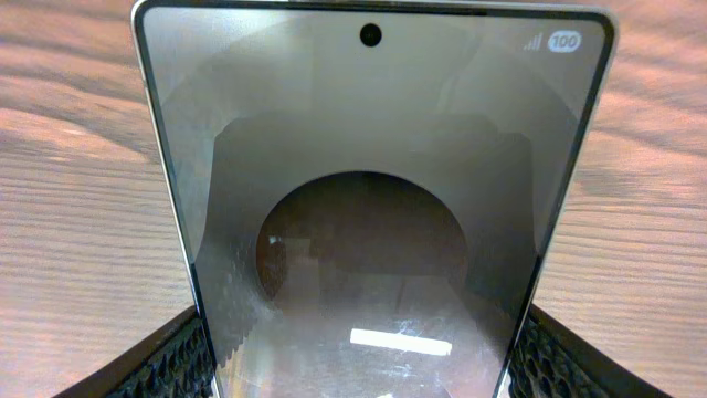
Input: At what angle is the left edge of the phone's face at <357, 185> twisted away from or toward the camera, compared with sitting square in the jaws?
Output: 1 deg away from the camera
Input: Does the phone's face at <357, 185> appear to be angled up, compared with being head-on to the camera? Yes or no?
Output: No
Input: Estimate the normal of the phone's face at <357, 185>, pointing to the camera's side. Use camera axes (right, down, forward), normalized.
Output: x=-0.02, y=0.43, z=-0.90
